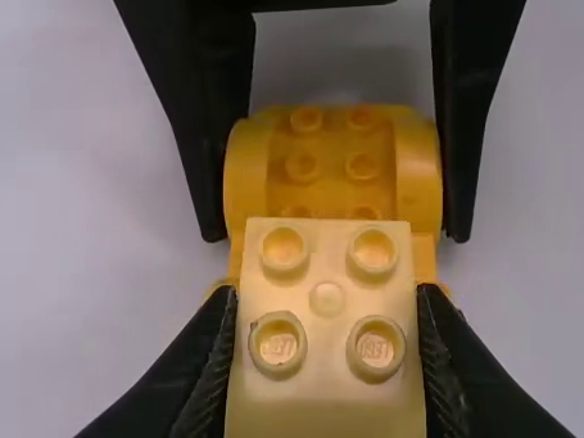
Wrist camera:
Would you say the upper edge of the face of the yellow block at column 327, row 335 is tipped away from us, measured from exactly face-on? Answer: Yes
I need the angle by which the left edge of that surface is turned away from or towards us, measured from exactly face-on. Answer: 2° away
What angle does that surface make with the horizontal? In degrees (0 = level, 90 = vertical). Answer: 1°
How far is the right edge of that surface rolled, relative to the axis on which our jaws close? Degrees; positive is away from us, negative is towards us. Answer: -3
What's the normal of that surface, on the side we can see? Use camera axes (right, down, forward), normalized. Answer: (-0.09, -0.44, -0.89)
